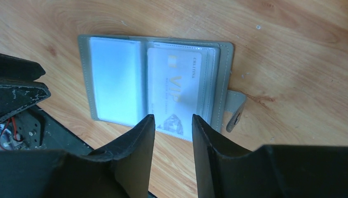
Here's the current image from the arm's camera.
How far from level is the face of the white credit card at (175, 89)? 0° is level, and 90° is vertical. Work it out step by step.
Normal (right, down, forward): (-0.41, 0.32, -0.85)
Up: (-0.38, 0.35, -0.86)
Result: 2 degrees
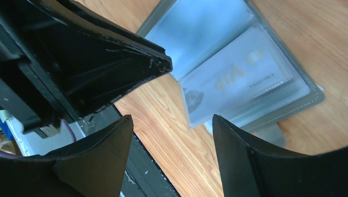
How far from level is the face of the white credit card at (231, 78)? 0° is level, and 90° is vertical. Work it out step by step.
Normal (right, down, forward): (-0.65, -0.10, -0.75)
Up: (-0.55, 0.21, -0.81)
Result: 19 degrees
